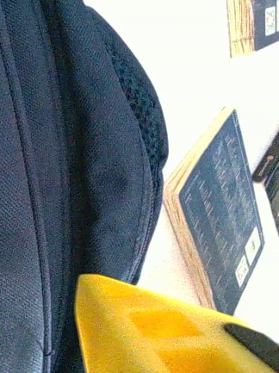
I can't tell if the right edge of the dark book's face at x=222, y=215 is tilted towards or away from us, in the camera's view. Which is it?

Away

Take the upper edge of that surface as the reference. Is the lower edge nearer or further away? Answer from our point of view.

Further away

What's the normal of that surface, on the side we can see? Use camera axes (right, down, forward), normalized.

[0.84, 0.11, -0.54]

